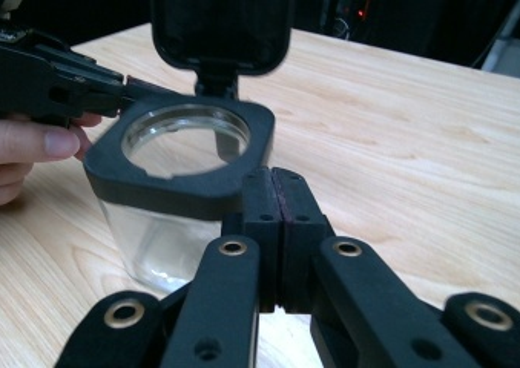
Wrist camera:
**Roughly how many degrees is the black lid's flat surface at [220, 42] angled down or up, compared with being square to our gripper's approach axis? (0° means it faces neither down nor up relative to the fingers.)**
Down by 20 degrees

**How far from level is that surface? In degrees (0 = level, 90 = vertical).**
86 degrees

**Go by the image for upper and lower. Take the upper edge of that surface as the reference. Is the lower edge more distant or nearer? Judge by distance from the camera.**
More distant

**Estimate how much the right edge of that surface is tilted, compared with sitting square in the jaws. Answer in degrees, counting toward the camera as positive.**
4

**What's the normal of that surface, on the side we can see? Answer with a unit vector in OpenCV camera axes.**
x=-0.02, y=0.60, z=-0.80

